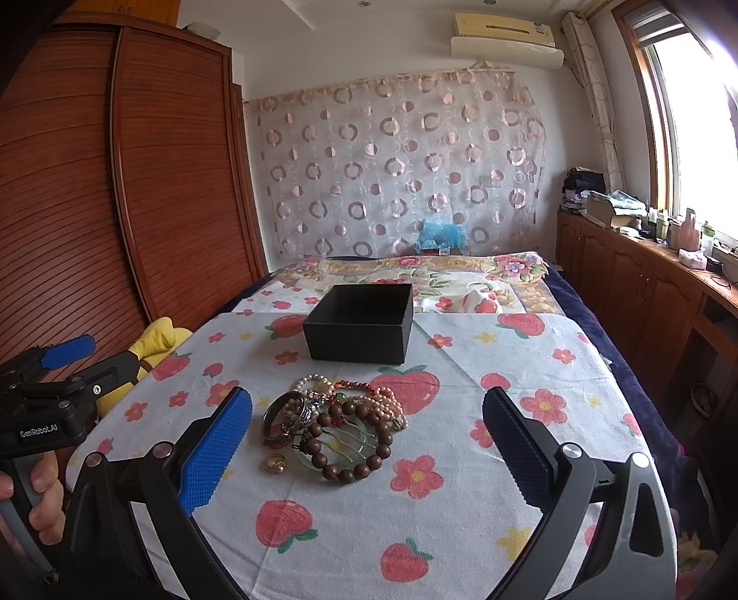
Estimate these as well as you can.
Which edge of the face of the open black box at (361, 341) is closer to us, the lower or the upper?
the upper edge
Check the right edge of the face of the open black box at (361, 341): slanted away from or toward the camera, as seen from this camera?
toward the camera
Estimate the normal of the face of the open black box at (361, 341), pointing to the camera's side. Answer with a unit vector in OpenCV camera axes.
[-0.23, 0.41, -0.88]
